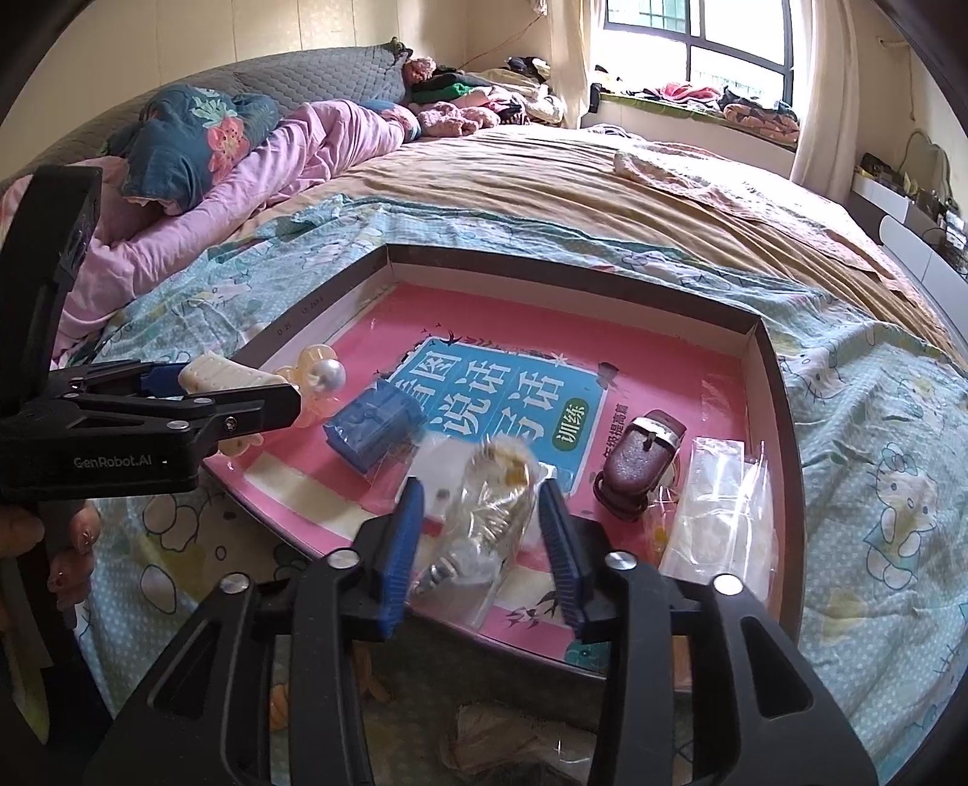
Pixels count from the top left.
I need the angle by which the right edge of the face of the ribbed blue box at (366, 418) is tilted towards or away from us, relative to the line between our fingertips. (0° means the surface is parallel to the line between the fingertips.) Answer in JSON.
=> {"direction": "towards", "degrees": 3}
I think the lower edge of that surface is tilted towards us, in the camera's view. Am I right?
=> yes
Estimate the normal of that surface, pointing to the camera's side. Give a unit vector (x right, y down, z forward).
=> (-0.03, -0.70, -0.72)
